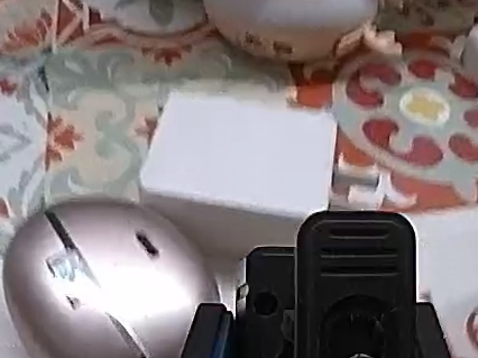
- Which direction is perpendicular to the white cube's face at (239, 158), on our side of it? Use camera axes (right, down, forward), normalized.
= [0.05, -0.67, -0.74]
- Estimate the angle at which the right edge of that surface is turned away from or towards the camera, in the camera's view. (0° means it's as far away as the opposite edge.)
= Away by 4 degrees
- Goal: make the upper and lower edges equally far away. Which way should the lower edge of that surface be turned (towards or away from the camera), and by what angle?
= Turn it away from the camera by 44 degrees
